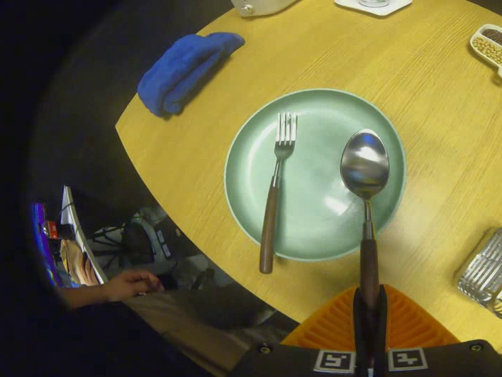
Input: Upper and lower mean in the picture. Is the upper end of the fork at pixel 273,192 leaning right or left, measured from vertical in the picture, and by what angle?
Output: Right by 10 degrees
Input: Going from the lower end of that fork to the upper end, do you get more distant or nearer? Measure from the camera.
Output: More distant
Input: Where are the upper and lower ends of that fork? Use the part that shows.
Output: 293,113 and 265,273
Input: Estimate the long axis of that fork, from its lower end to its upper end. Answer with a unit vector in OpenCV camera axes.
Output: x=0.18, y=-0.91, z=0.37
